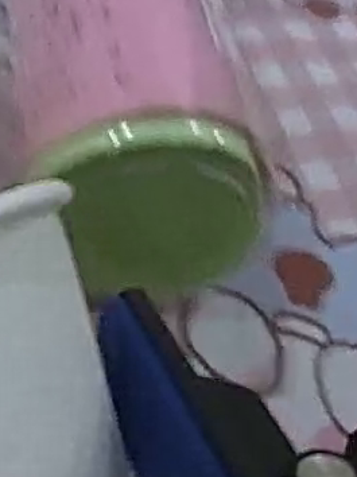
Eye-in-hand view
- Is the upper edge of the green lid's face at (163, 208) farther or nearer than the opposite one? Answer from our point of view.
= nearer
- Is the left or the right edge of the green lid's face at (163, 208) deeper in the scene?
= right
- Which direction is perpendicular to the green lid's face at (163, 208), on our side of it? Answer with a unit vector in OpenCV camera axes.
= (0.15, 0.75, -0.64)
